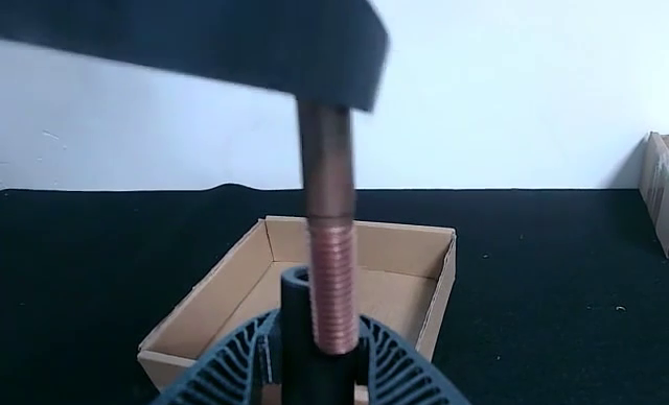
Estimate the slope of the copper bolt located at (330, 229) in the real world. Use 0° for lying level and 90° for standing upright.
82 degrees
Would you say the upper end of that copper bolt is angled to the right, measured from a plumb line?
Yes
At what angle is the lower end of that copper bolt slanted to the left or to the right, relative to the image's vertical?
Right by 2 degrees
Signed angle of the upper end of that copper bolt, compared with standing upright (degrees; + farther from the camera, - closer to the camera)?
-1
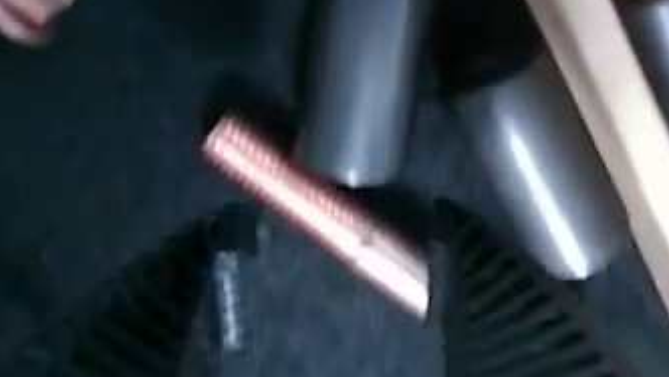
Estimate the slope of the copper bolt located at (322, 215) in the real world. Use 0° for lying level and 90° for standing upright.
2 degrees
